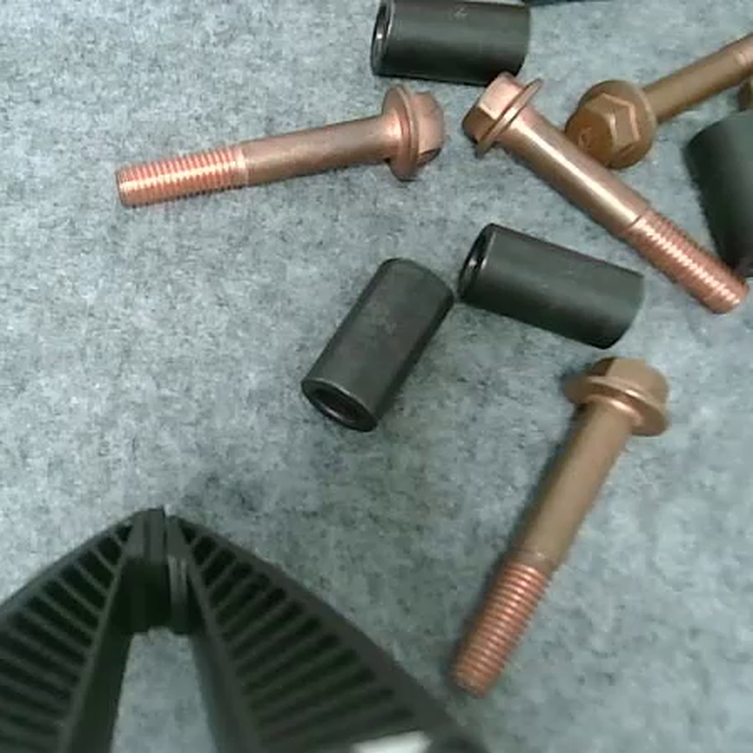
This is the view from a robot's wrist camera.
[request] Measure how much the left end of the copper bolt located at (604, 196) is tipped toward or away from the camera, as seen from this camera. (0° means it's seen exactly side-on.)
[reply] Toward by 6 degrees
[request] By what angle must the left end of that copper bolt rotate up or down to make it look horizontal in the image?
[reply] Turn it down by 39 degrees
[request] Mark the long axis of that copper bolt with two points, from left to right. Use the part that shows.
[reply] (480, 97) and (736, 304)
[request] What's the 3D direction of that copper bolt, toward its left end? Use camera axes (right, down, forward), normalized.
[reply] (-0.75, -0.66, -0.05)
